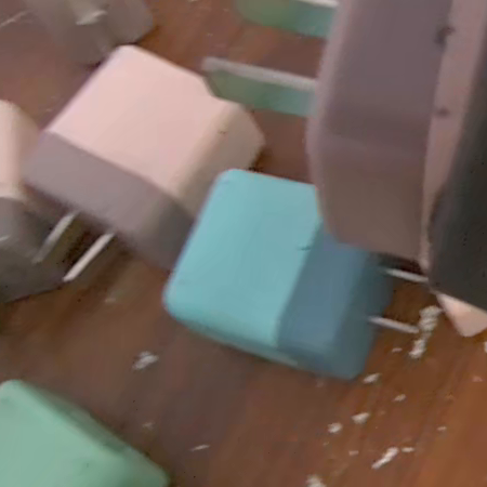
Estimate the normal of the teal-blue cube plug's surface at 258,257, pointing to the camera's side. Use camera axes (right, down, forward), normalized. (-0.43, -0.37, -0.82)
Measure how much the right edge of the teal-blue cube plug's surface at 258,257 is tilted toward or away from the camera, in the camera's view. 26 degrees toward the camera
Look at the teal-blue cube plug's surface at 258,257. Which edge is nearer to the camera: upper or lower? The lower edge
